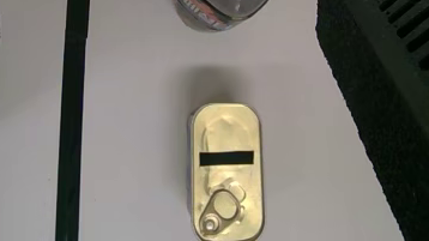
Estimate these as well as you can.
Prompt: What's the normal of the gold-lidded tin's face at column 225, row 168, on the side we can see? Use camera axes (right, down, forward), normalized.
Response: x=0.15, y=0.04, z=-0.99

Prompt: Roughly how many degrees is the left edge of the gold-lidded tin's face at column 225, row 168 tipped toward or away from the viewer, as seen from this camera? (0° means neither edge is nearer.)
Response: Toward by 10°.

